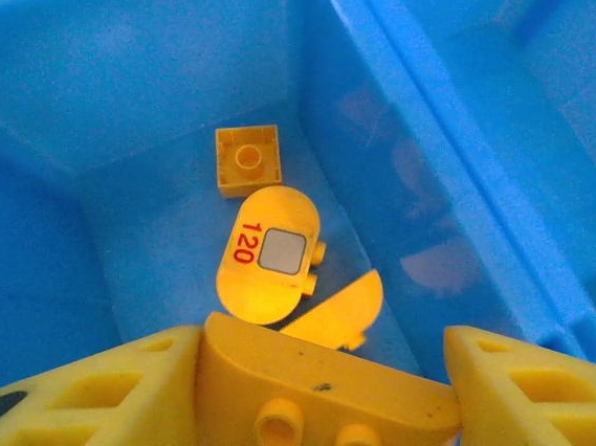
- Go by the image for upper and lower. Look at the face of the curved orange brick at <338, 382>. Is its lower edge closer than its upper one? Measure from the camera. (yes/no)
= Yes.
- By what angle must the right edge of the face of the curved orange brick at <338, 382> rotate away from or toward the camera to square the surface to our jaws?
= Turn it 14° toward the camera.
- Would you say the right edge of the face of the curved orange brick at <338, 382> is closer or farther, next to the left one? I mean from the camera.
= Farther.
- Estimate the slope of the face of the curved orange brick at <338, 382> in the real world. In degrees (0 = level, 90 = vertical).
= 60°.
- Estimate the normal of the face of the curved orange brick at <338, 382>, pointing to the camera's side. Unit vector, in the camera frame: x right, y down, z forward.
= (0.21, -0.93, -0.29)
